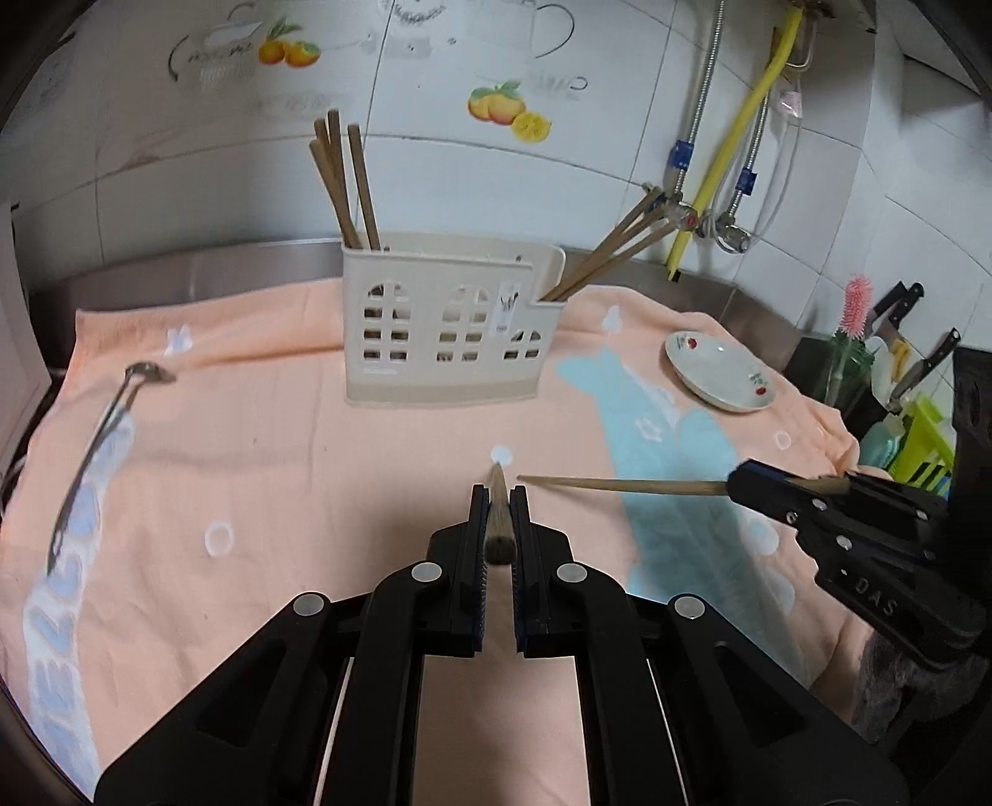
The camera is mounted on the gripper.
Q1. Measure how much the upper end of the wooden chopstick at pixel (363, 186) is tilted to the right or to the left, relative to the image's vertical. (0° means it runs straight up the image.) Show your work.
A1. Ends: upper (352, 123); lower (375, 250)
Result: 11° to the left

